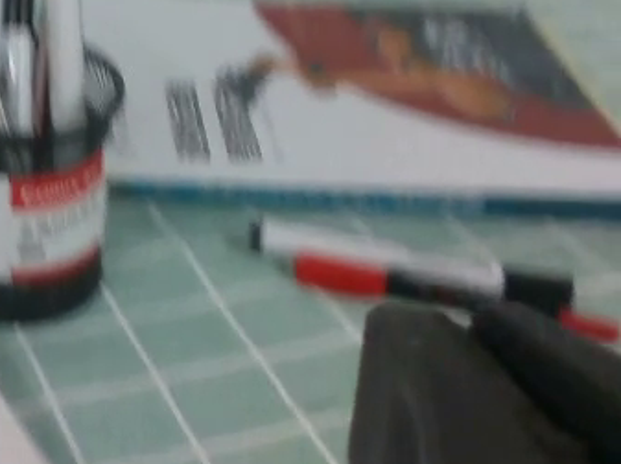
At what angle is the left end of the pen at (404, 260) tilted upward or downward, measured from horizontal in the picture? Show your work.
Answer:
Ends: left (250, 226); right (574, 296)
Result: 12° up
